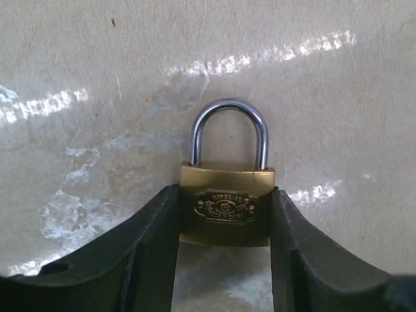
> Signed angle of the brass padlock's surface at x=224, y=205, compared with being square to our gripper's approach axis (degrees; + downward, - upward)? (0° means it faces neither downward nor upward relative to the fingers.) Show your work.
Normal (right, down, forward): [-0.17, 0.16, -0.97]
Fingers: [0.06, -0.78, 0.63]
Result: -42
